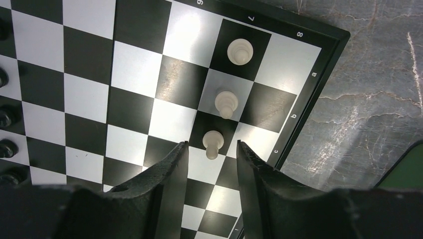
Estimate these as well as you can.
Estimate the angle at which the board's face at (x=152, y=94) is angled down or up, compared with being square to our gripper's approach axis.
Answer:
25° up
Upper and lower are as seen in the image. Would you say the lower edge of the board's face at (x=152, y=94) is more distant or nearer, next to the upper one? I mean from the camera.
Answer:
More distant
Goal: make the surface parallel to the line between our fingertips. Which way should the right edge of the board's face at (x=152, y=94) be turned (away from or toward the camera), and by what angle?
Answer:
Turn it 3° away from the camera
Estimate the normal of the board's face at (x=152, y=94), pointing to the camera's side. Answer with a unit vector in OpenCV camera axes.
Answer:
x=-0.06, y=0.43, z=-0.90
